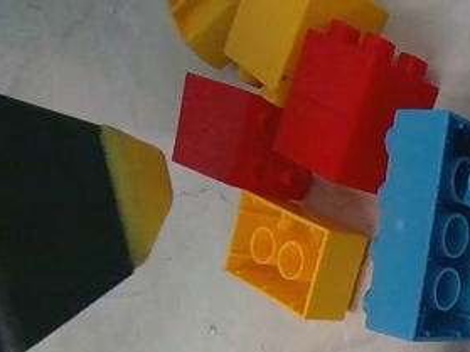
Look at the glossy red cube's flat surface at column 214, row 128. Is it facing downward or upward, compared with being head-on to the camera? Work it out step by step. Normal (right, down, forward): (-0.79, -0.14, -0.60)
Result: upward
